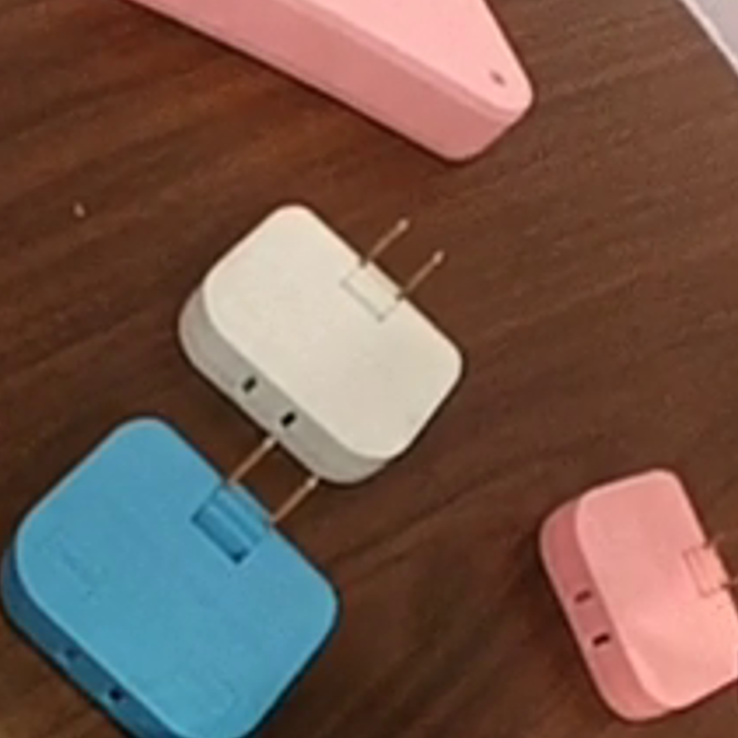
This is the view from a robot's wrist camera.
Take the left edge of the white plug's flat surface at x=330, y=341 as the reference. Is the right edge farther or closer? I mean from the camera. Farther.
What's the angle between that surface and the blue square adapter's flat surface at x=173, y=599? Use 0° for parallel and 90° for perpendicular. 0 degrees.
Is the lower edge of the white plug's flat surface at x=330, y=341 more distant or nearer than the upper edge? Nearer.
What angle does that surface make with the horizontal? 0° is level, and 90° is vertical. 0 degrees.
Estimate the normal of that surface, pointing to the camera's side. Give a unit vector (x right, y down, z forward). [0.51, -0.46, -0.72]
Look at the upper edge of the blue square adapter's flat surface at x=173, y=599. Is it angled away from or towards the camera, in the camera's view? Away from the camera.
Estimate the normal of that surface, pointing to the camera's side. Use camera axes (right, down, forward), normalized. [0.51, -0.47, -0.72]
